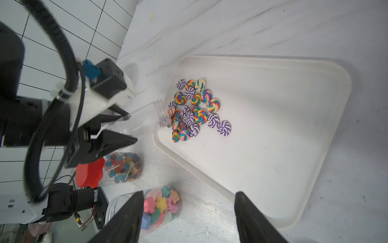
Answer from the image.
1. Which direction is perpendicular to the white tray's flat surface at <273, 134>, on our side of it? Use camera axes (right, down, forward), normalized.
(-0.55, -0.20, -0.81)
